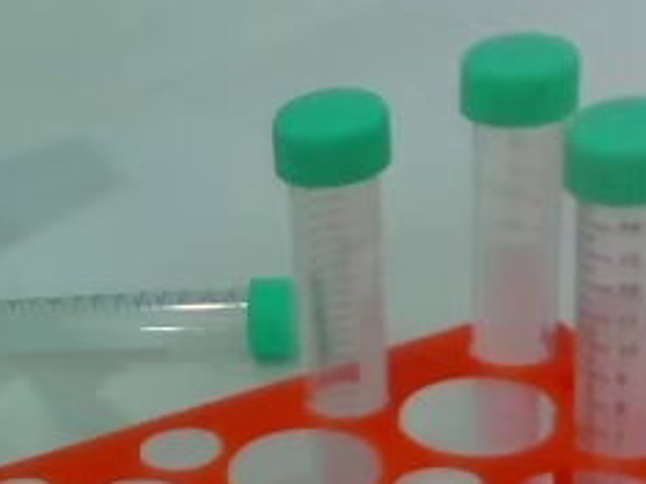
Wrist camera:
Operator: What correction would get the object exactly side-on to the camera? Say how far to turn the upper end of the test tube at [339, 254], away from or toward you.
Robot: turn it away from me by 39°
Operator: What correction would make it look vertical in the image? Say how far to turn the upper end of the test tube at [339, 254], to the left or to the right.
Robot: turn it right by 3°
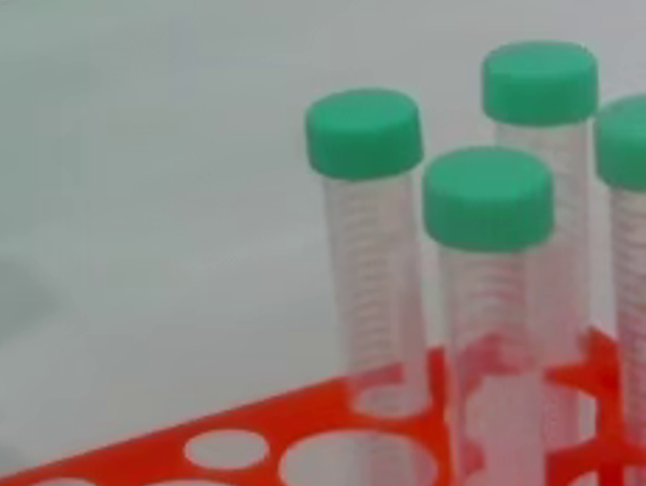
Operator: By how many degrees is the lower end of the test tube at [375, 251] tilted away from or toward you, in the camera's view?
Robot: away by 36°
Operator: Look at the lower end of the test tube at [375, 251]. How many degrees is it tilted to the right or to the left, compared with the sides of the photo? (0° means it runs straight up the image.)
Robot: right by 5°
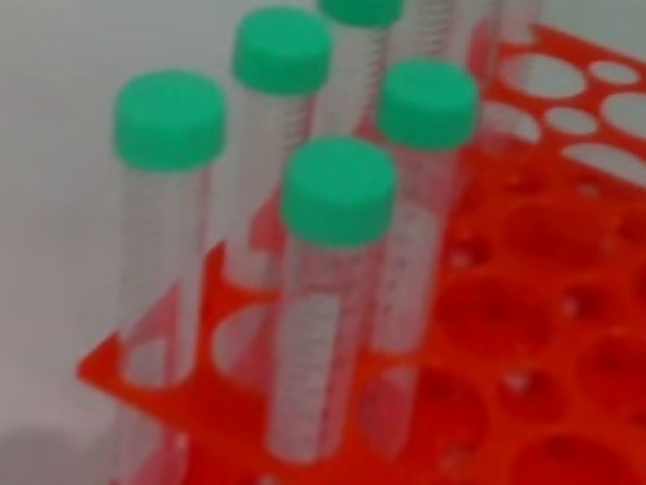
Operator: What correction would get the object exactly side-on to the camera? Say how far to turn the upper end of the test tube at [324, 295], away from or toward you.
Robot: turn it away from me by 41°
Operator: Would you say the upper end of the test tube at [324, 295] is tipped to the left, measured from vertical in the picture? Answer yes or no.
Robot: no
